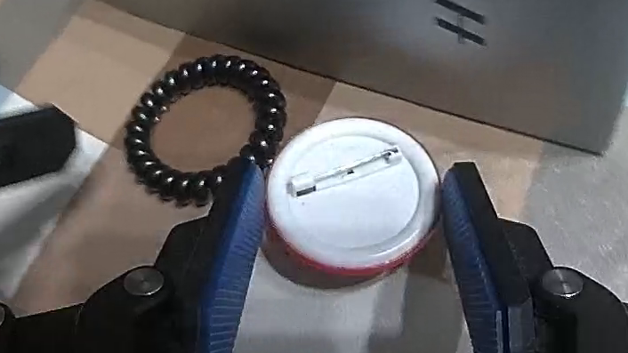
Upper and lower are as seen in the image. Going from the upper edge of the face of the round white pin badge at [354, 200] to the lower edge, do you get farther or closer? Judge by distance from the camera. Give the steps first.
Normal (right, down, forward): (-0.14, -0.38, -0.91)
Result: Closer.
